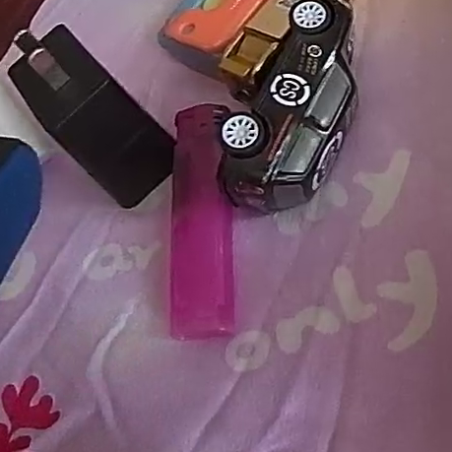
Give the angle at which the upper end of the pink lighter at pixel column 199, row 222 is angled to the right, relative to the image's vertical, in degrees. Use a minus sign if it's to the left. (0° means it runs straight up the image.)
-4

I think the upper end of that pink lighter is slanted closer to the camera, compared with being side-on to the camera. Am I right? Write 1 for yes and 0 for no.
0

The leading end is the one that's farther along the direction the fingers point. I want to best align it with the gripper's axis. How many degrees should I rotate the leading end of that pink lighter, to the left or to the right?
Turn it right by 8°

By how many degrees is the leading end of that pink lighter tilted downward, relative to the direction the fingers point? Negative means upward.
-28

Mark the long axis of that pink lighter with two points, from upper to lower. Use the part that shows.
column 193, row 105 and column 208, row 338

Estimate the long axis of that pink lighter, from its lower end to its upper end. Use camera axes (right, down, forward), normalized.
x=-0.07, y=-0.92, z=0.40

